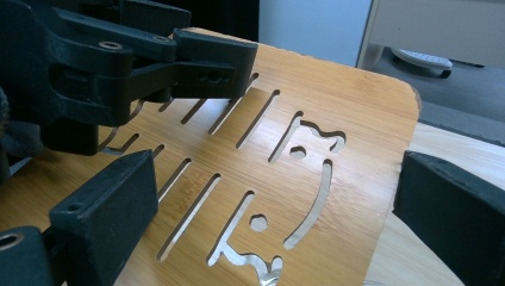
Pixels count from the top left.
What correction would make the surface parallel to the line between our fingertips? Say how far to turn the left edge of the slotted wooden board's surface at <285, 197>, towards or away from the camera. Turn it towards the camera by 10°
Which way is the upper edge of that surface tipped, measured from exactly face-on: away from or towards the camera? Away
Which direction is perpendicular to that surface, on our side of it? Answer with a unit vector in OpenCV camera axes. (-0.16, -0.47, -0.87)
